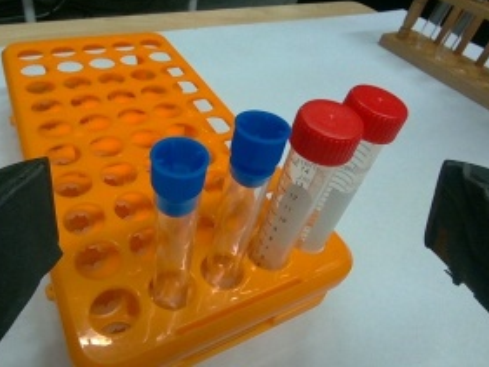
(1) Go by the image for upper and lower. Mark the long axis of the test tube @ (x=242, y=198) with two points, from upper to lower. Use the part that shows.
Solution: (x=267, y=112) and (x=216, y=287)
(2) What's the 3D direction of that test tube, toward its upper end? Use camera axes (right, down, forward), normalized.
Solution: [0.19, -0.68, -0.71]
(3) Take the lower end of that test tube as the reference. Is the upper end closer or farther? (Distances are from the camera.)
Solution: closer
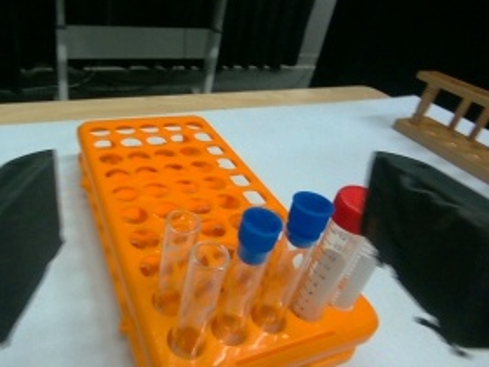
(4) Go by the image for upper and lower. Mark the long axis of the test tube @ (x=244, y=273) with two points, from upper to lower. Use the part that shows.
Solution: (x=263, y=208) and (x=224, y=343)
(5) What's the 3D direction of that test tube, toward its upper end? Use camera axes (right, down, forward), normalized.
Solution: [0.18, -0.77, -0.61]
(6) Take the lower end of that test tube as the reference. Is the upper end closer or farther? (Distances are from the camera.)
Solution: closer
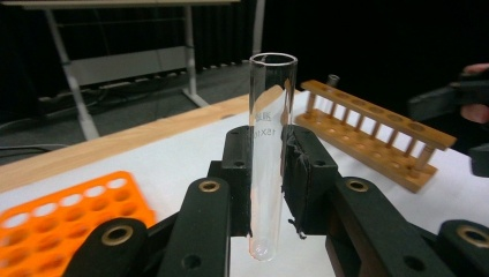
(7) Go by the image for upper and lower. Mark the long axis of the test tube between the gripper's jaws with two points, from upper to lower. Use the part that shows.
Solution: (x=275, y=53) and (x=262, y=260)
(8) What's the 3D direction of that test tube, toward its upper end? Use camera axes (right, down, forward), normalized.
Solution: [0.01, -0.90, -0.43]
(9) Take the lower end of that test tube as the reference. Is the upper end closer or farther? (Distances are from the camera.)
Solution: closer
